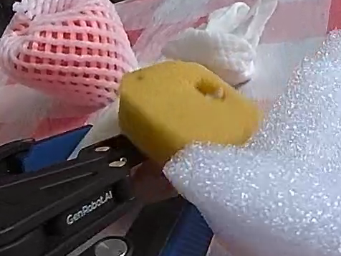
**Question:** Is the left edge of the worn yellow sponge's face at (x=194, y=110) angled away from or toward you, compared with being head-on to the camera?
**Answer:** Toward me.

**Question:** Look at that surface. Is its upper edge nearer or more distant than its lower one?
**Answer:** More distant.

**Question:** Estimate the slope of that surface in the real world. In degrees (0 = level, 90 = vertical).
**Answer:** 34°.

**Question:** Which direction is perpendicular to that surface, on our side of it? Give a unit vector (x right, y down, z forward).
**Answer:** (0.12, -0.67, -0.73)

